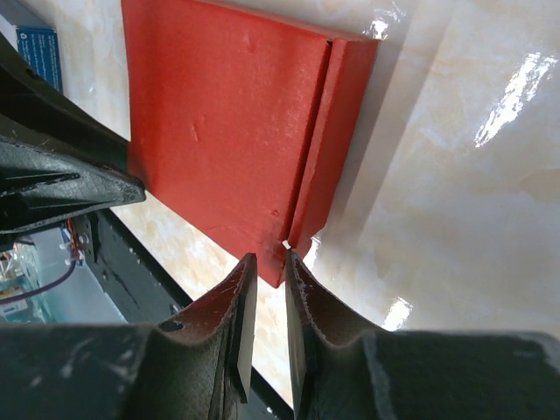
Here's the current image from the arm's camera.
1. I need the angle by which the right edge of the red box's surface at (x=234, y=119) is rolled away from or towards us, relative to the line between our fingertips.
40° towards
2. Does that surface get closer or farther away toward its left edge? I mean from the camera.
farther away
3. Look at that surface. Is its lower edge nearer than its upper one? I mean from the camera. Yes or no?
no
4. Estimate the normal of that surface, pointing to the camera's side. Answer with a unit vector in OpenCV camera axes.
[-0.64, 0.29, -0.71]
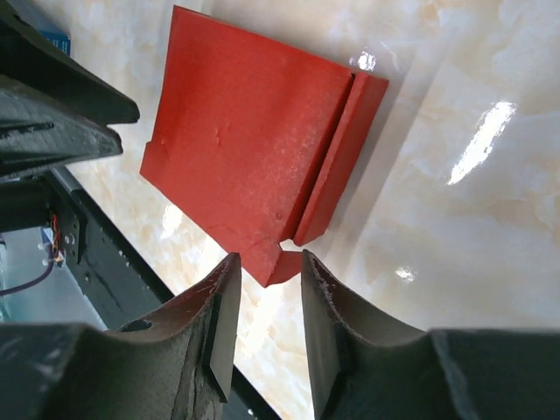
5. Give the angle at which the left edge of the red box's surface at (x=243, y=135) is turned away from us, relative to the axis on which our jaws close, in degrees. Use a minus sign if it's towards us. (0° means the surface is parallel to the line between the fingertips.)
39
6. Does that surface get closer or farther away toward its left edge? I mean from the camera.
farther away
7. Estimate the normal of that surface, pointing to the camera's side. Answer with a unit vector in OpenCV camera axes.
[-0.62, 0.11, -0.78]
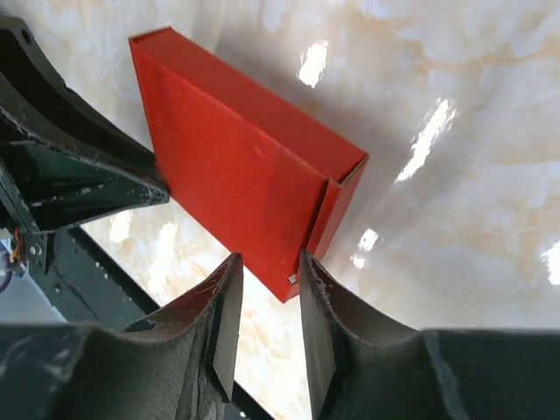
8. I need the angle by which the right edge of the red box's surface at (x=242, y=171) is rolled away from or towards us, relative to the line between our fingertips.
41° towards
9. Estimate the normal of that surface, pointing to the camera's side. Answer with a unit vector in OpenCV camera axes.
[-0.65, 0.51, -0.56]
